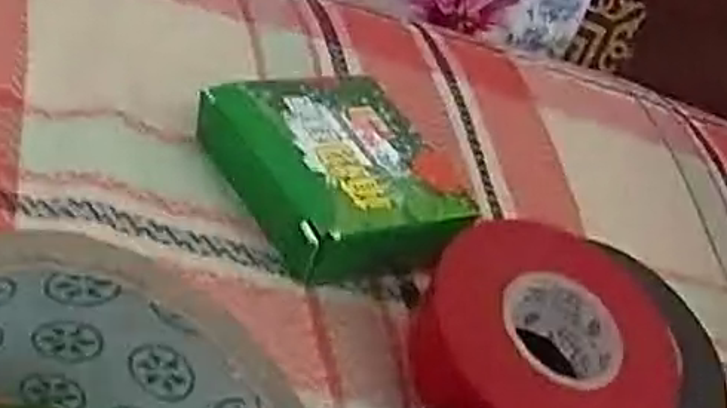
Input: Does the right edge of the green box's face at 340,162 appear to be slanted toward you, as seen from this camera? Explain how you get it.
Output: Normal (right, down, forward): (0.43, -0.71, -0.56)
Result: No
